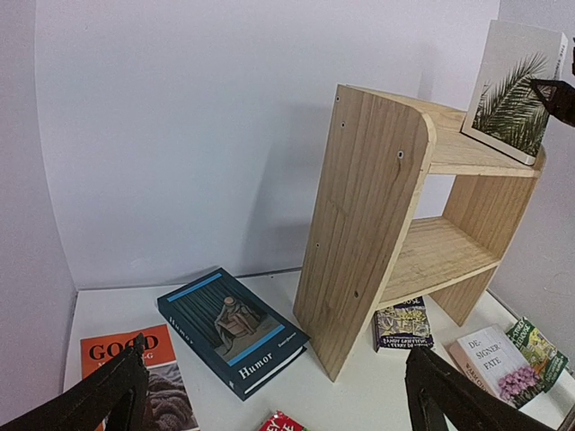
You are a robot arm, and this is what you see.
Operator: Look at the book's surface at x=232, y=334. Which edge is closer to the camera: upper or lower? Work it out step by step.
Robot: Normal (right, down, forward): (0.14, -0.86, -0.49)
Result: lower
